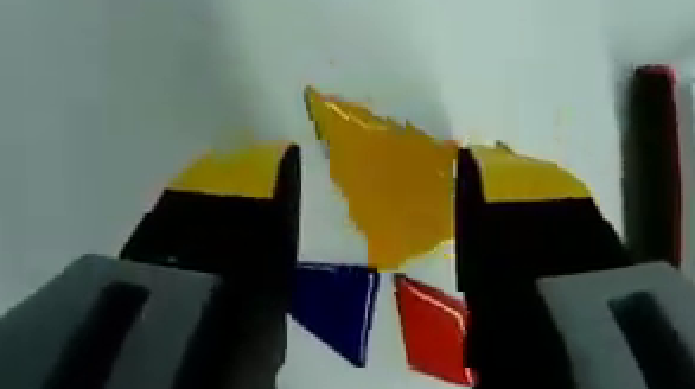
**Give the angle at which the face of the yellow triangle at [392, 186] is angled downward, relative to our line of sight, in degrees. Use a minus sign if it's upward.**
22

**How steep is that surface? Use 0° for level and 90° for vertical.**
3°.

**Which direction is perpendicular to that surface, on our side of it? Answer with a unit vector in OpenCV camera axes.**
(0.05, 0.39, -0.92)

